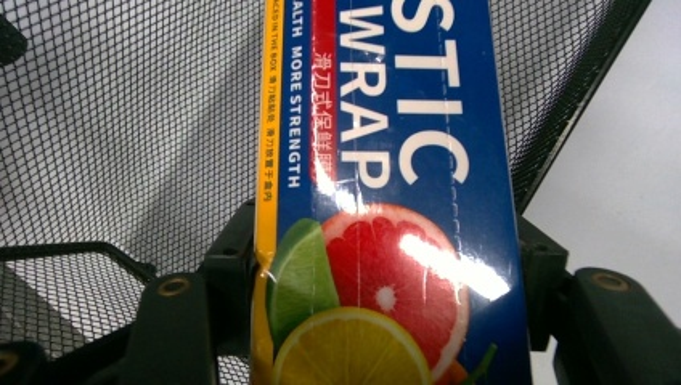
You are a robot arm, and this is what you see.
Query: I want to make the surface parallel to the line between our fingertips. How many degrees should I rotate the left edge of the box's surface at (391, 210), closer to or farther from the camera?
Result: Turn it closer to the camera by 2 degrees
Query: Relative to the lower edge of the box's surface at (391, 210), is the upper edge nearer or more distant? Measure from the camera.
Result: More distant
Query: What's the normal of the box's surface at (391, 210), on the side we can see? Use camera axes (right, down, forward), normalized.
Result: x=-0.02, y=-0.21, z=-0.98
